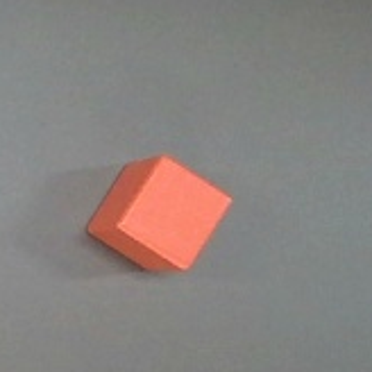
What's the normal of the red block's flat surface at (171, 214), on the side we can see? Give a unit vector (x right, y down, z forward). (0.46, -0.04, -0.89)
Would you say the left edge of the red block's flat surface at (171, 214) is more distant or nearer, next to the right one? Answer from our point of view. nearer
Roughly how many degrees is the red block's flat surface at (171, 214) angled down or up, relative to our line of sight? 1° up
